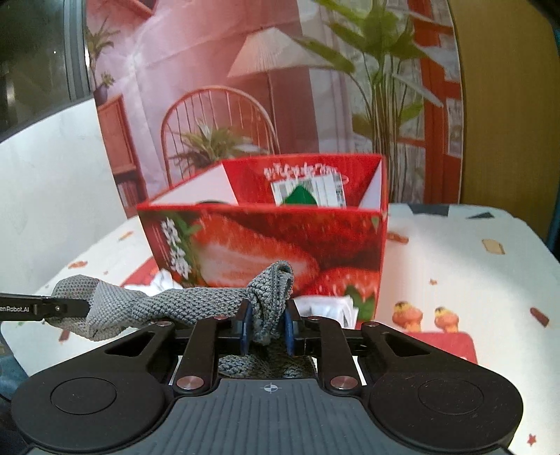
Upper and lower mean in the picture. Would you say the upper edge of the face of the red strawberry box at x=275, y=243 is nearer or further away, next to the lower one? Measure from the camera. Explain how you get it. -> Normal (right, down, forward): [-0.36, 0.45, -0.82]
Result: nearer
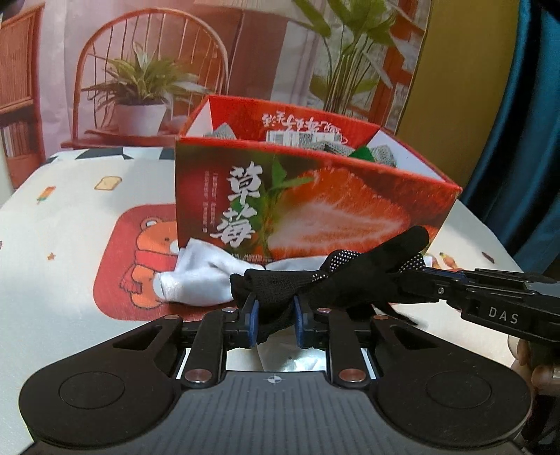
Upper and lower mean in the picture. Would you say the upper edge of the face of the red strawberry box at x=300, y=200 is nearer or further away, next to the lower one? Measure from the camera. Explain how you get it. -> Normal (right, down, forward): [0.13, 0.59, -0.80]
Result: nearer
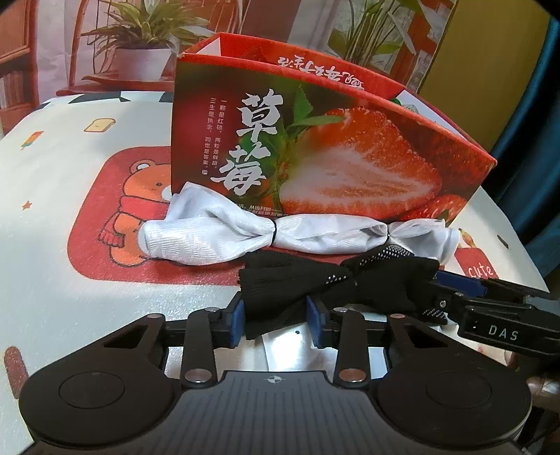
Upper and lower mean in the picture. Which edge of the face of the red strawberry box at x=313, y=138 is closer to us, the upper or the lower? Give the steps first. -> Normal (right, down, forward): [0.08, 0.71, -0.70]
Result: upper
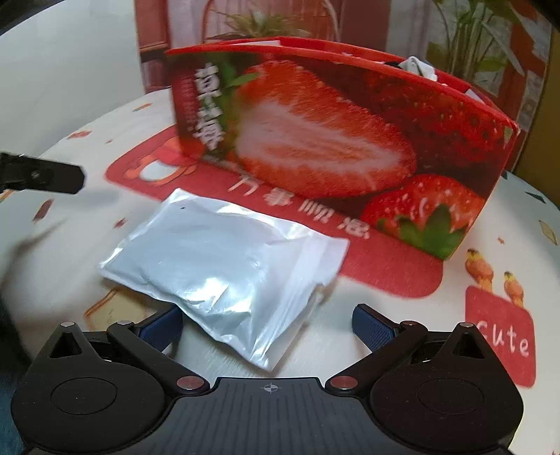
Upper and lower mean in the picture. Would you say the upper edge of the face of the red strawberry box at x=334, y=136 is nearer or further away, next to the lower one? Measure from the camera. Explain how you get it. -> Normal (right, down, forward): [-0.50, 0.59, -0.64]
Result: nearer
